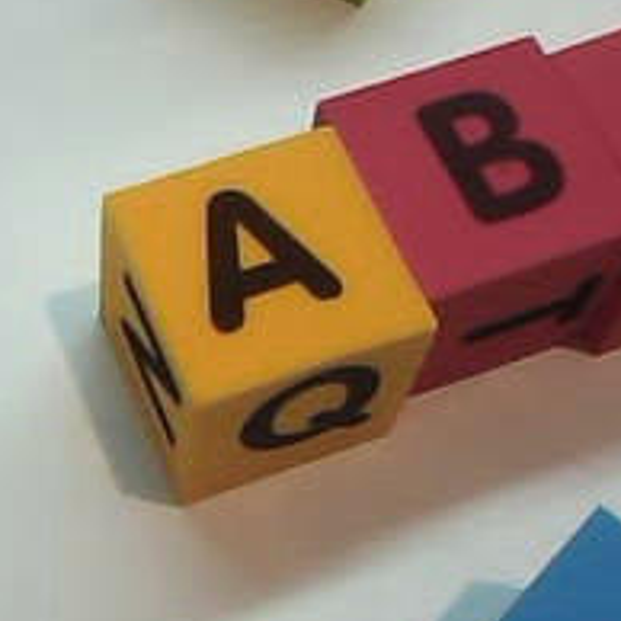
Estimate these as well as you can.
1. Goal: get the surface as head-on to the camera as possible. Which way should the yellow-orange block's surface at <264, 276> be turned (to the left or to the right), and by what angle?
Turn it left by 8 degrees
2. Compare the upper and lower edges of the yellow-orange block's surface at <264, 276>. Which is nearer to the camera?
Lower
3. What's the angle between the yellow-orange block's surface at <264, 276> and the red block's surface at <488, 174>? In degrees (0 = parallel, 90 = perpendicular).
0 degrees
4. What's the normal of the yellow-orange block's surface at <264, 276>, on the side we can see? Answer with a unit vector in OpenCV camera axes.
x=0.14, y=-0.48, z=-0.87
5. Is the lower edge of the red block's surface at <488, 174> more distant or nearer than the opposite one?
Nearer
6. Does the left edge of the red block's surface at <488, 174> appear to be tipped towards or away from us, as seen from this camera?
Towards
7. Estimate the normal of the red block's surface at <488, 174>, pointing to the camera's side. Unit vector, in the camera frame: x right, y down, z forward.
x=0.14, y=-0.48, z=-0.87
